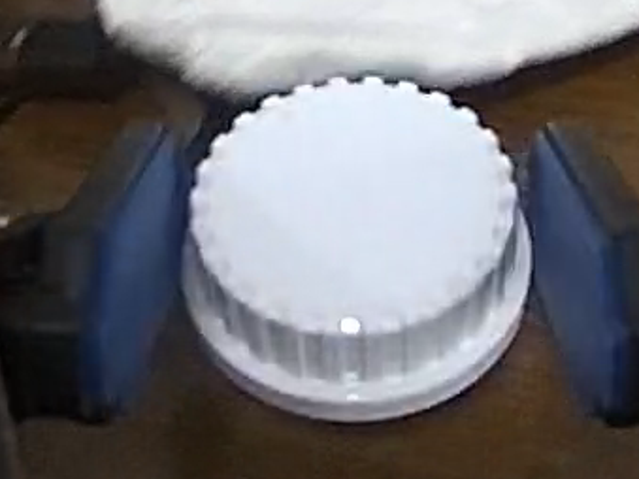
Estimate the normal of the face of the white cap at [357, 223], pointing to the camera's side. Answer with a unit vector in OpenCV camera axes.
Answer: x=-0.04, y=-0.59, z=-0.81
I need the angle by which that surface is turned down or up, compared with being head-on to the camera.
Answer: up by 37°
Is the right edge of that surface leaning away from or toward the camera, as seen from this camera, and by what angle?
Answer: toward the camera by 2°
